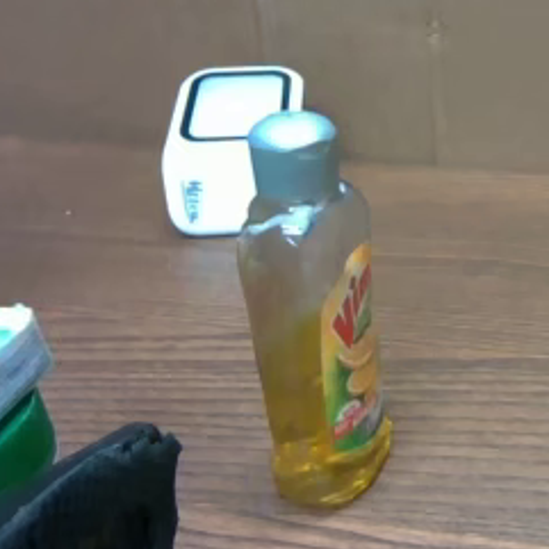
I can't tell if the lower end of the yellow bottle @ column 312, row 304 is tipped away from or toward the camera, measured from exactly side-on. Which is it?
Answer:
Away.
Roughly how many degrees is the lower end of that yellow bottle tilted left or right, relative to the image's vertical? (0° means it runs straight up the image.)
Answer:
8° right.
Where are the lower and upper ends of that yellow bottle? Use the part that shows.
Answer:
column 339, row 504 and column 286, row 112
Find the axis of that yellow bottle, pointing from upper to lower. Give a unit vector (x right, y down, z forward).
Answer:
[0.14, 0.90, 0.42]
